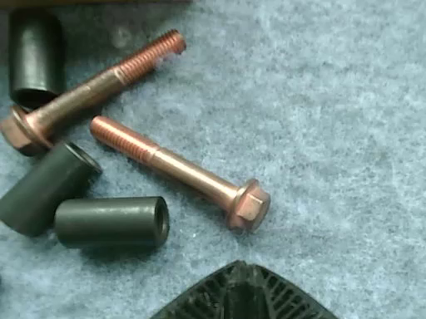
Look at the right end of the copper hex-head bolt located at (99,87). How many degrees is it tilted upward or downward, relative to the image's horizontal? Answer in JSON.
{"direction": "up", "degrees": 31}

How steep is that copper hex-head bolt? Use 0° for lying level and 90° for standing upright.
7°

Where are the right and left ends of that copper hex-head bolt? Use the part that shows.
(183,37) and (8,142)

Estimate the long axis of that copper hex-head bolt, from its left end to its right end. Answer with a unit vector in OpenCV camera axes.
(0.81, -0.57, 0.15)

